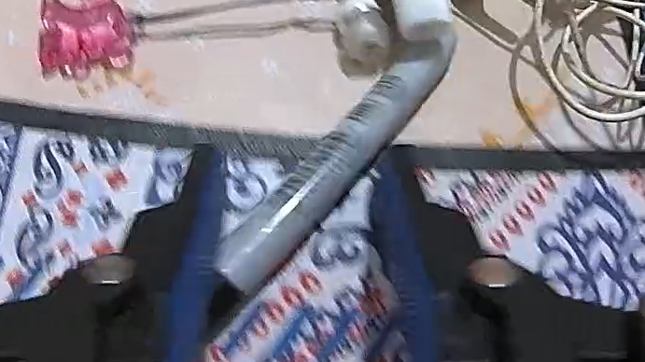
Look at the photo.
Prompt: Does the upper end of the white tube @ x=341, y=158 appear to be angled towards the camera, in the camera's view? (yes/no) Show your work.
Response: Ends: upper x=451, y=29; lower x=227, y=281
Axis, lower to upper (right, down, forward): x=0.62, y=-0.70, z=0.34
Result: no

